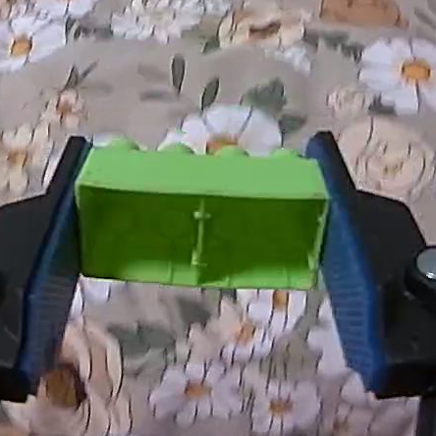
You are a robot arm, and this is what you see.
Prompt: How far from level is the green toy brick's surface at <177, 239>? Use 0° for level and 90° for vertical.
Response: 67°

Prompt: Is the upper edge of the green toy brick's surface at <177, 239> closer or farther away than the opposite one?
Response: closer

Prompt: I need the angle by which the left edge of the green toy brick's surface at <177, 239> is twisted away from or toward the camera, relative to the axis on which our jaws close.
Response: 3° away

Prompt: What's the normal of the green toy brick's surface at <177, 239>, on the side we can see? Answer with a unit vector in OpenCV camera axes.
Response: x=-0.01, y=0.55, z=-0.83

